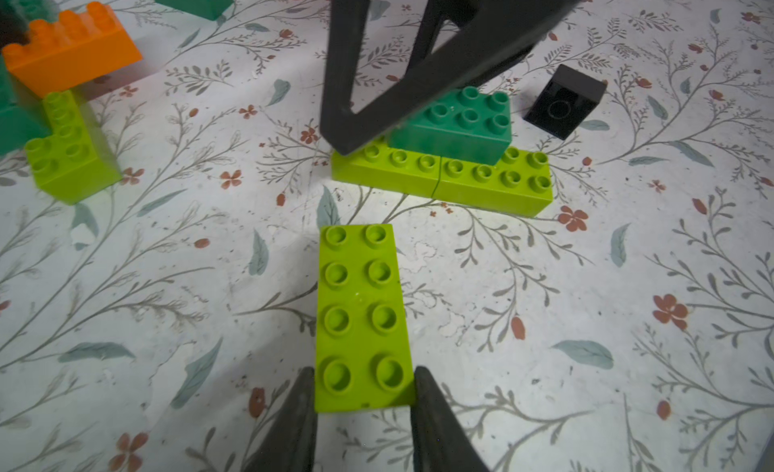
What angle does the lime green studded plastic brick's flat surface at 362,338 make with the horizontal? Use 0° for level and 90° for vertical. 7 deg
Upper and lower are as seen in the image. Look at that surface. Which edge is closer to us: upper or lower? lower
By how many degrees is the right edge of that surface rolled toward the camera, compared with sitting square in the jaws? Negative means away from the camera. -1
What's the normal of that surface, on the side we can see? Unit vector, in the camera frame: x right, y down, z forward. (0.07, -0.51, -0.86)
